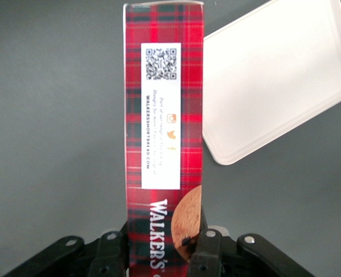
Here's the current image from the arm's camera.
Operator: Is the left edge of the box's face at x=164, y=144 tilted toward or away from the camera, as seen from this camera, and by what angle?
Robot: Away from the camera by 6°
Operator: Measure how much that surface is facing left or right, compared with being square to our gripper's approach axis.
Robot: Left by 2°
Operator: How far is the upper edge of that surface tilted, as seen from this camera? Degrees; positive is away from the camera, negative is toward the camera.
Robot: -5
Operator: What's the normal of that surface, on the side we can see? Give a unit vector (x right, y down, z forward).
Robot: x=-0.09, y=0.07, z=-0.99
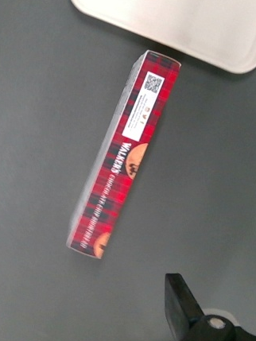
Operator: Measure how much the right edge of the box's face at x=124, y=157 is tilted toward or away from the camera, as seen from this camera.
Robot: Away from the camera by 8°
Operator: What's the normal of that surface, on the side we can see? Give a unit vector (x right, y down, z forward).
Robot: x=0.14, y=0.20, z=-0.97
